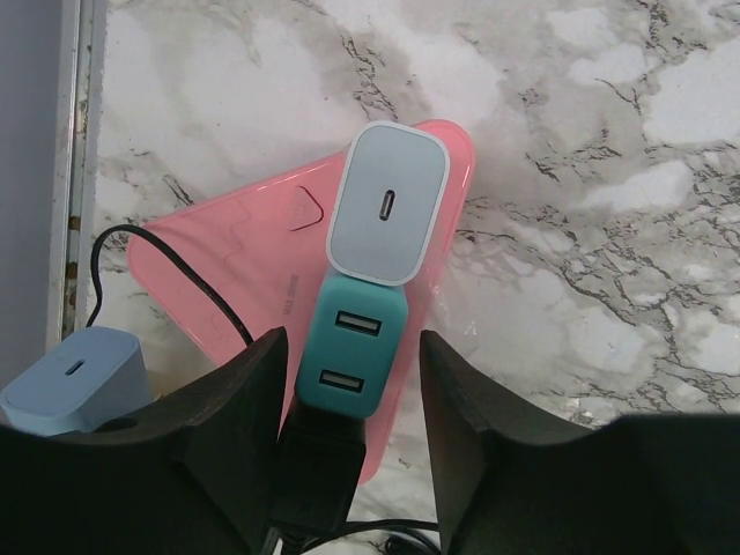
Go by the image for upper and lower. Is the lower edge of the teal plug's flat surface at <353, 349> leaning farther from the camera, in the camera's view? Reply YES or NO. YES
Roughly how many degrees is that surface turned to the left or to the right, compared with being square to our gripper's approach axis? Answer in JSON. {"direction": "left", "degrees": 3}
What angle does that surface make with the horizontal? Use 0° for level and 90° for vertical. 8°.
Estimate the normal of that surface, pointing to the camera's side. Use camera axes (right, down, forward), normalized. [-0.05, 0.19, -0.98]
